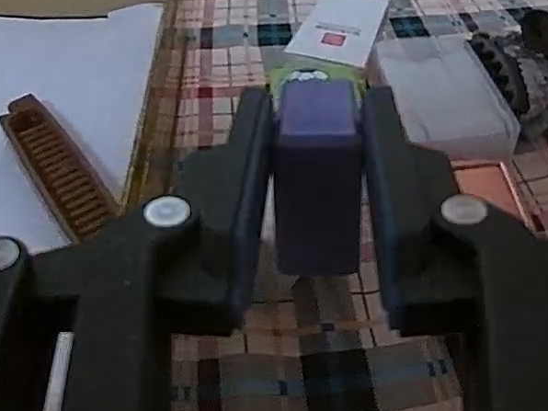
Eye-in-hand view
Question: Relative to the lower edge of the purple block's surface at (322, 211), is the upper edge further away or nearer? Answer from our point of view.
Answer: nearer

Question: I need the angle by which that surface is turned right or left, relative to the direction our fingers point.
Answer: 0°

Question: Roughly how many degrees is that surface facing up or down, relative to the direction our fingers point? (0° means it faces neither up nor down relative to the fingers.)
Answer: 2° down

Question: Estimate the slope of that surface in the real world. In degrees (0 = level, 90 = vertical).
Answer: 83°

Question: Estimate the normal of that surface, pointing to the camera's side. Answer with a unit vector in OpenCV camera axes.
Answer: x=-0.06, y=0.67, z=-0.74

